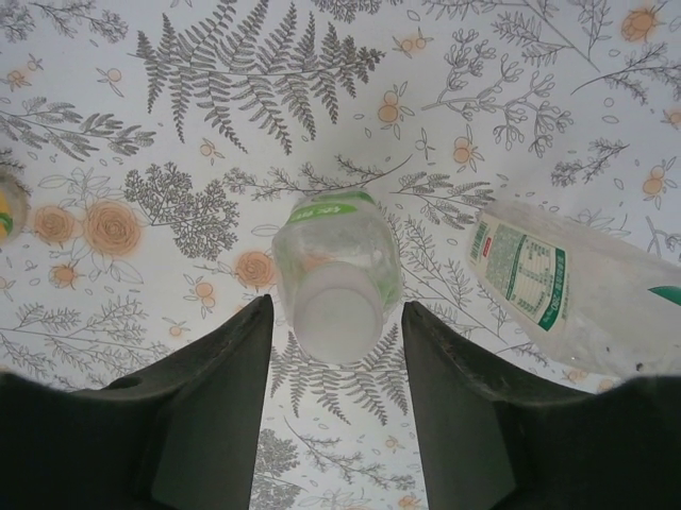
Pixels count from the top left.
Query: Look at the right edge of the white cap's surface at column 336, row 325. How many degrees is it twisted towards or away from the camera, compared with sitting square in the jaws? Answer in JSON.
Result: {"direction": "towards", "degrees": 1}
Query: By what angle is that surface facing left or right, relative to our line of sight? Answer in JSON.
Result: {"direction": "left", "degrees": 2}
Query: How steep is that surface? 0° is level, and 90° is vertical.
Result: 6 degrees
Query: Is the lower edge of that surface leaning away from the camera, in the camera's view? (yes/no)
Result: yes
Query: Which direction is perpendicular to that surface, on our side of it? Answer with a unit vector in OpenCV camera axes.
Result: x=-0.03, y=0.19, z=-0.98
